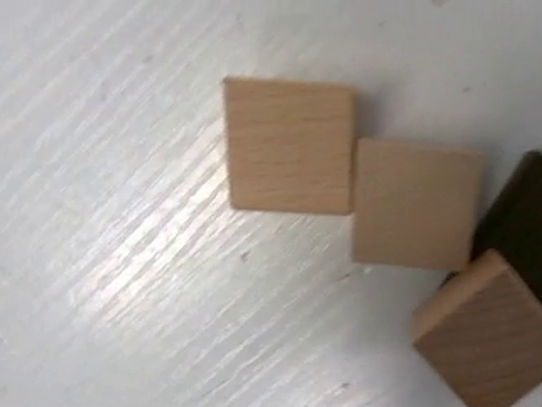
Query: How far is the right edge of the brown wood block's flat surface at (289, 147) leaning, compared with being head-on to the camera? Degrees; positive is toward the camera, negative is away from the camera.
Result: 10
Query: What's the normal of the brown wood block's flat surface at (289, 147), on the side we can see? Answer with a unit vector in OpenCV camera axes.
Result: (-0.20, 0.08, -0.98)
